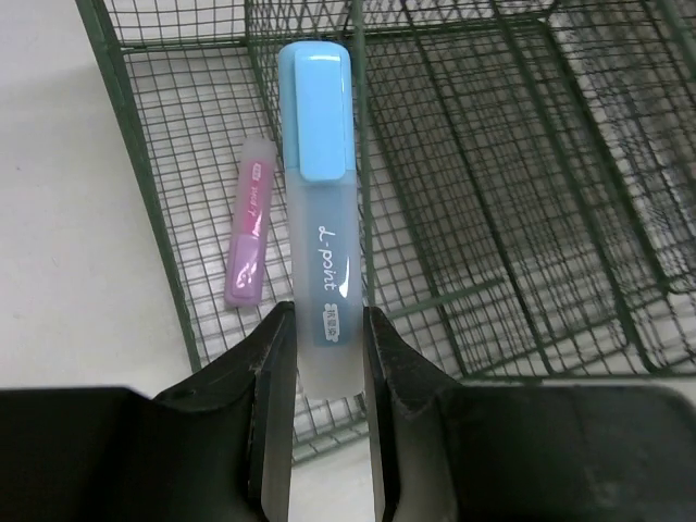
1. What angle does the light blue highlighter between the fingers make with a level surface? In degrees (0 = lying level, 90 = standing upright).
21°
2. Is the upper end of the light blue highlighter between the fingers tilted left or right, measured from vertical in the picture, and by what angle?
left by 4°
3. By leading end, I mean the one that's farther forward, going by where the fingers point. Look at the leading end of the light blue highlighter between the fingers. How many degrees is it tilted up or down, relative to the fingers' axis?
up by 47°
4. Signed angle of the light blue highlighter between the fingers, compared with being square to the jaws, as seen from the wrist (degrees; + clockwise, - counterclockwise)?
-4
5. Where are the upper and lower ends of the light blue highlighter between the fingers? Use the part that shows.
(x=311, y=41) and (x=333, y=399)
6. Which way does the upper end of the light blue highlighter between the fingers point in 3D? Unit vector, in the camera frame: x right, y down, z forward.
[-0.05, -0.99, -0.12]
